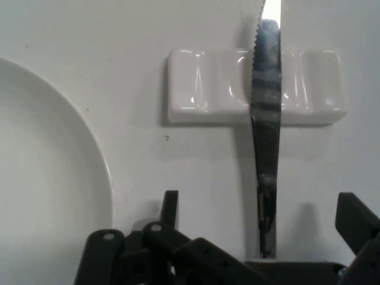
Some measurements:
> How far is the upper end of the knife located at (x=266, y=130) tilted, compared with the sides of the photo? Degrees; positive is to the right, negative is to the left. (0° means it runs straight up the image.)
0
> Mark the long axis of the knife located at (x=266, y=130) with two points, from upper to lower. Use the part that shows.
(x=267, y=0) and (x=266, y=258)
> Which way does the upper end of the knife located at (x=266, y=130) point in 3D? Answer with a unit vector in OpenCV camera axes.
x=0.00, y=-1.00, z=-0.02
